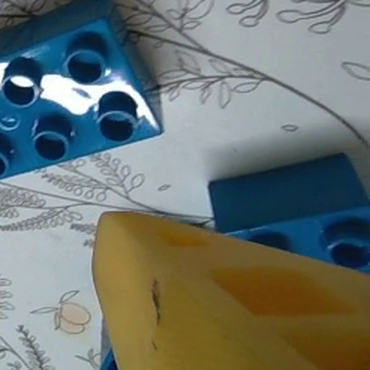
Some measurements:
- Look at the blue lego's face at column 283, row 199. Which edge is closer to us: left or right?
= Right.
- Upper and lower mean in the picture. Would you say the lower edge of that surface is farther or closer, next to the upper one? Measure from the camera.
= Closer.
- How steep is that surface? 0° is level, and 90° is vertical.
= 90 deg.
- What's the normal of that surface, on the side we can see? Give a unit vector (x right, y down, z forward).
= [-0.33, -0.74, -0.58]
